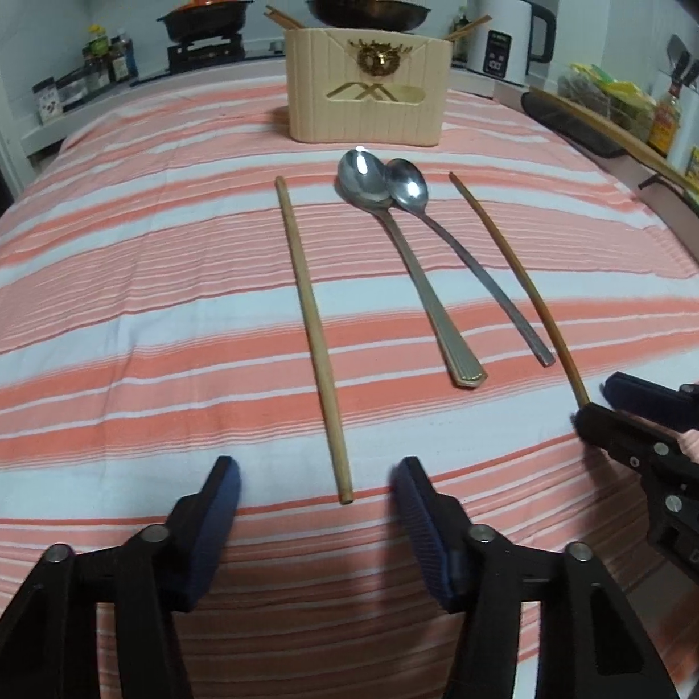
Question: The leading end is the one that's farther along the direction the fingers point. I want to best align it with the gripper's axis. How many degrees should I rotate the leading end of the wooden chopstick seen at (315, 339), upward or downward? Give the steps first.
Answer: Ends: upper (280, 176); lower (350, 503)
Axis, lower to upper (right, down, forward): x=-0.22, y=-0.78, z=0.58
Fingers: x=-0.10, y=-0.19, z=0.98
Result: turn it down by 41°

